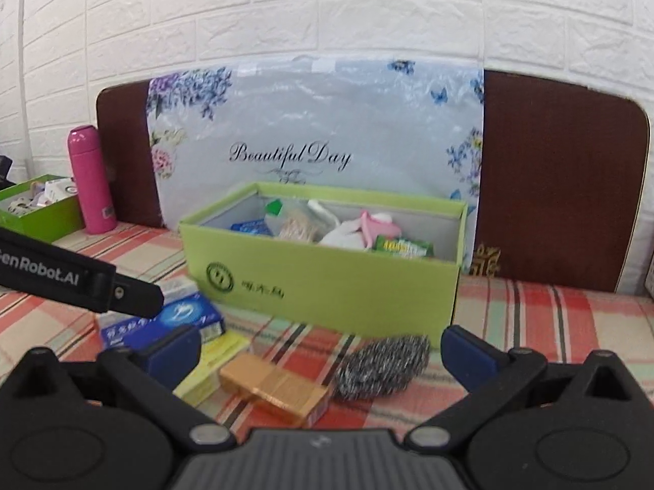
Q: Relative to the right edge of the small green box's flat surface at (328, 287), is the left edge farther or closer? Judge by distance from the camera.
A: farther
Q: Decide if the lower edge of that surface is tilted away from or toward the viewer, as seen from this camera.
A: away
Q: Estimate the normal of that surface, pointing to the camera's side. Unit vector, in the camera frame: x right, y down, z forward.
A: [-0.37, 0.44, -0.82]
